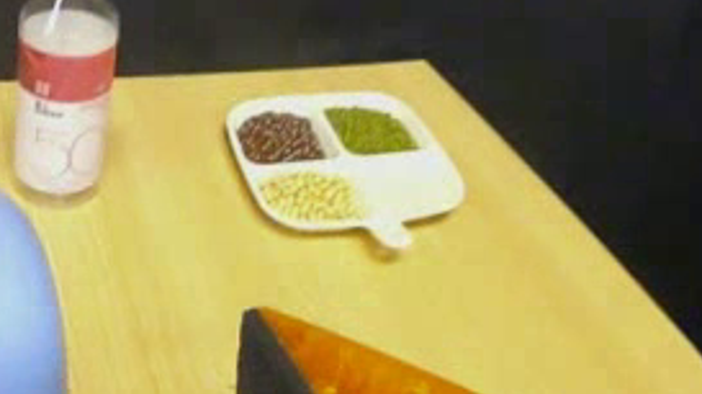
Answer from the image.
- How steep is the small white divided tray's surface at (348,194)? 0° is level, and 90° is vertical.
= 5 degrees
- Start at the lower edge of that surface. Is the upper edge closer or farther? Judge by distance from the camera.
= Farther
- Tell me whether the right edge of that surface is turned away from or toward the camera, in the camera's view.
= Away from the camera
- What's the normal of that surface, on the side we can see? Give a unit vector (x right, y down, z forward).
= (0.20, -0.72, -0.66)
